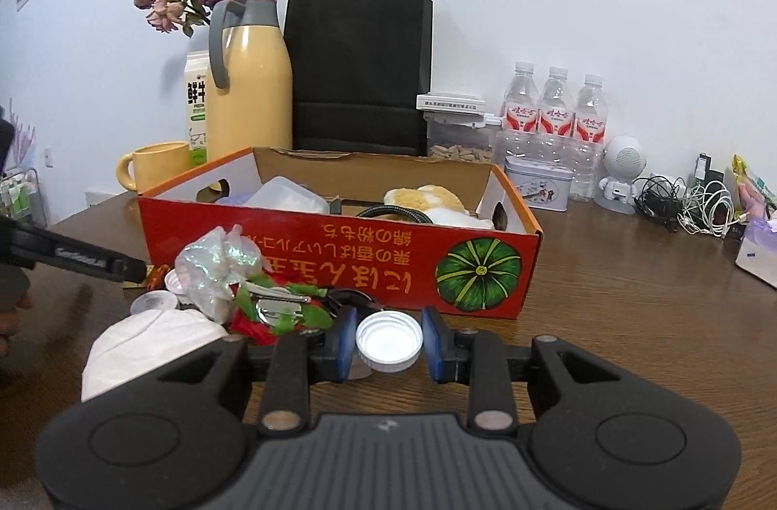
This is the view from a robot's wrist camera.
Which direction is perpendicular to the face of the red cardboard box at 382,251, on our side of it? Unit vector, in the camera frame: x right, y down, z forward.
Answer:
x=-0.13, y=0.48, z=-0.87
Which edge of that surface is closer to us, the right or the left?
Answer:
The right edge
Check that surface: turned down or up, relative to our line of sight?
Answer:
Down
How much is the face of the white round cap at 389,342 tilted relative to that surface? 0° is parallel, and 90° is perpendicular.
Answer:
71°
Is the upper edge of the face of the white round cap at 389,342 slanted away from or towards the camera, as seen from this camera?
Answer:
Away from the camera
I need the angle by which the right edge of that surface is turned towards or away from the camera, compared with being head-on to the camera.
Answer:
Away from the camera by 5°
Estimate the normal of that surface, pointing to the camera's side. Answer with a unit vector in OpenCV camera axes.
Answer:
x=0.07, y=-0.66, z=-0.75
